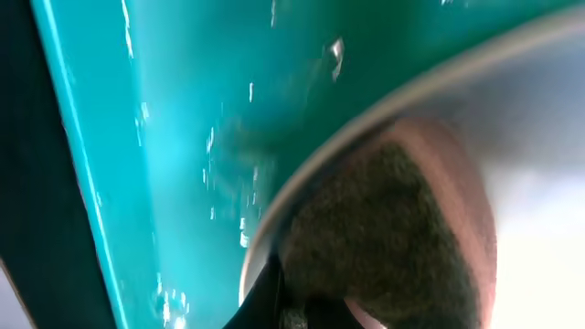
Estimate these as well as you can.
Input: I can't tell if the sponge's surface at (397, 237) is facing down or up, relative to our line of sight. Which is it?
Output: Down
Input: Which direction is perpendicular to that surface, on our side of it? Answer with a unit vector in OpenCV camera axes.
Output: (-0.13, 0.13, -0.98)
